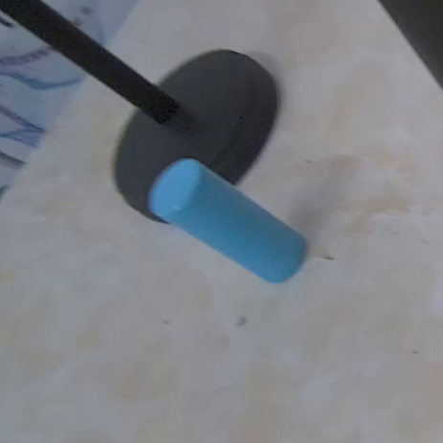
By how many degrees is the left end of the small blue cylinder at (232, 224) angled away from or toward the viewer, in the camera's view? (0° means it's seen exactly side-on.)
23° toward

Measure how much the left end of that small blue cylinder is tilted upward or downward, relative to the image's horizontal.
33° up

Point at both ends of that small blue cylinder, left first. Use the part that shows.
(158, 177) and (298, 267)

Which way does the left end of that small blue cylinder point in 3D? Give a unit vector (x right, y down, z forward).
x=-0.77, y=-0.51, z=-0.39

